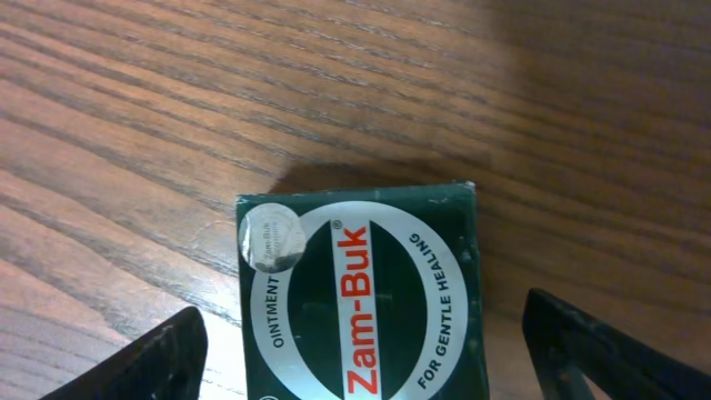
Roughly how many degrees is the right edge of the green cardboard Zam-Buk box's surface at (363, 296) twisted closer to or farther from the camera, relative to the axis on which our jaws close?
Closer to the camera by 3°
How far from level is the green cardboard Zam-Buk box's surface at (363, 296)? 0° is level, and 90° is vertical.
1°
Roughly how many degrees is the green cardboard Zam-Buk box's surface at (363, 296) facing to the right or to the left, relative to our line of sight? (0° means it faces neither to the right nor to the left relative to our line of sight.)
To the left by 1°
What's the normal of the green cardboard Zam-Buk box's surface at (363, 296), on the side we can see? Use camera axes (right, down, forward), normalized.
x=-0.05, y=0.00, z=-1.00
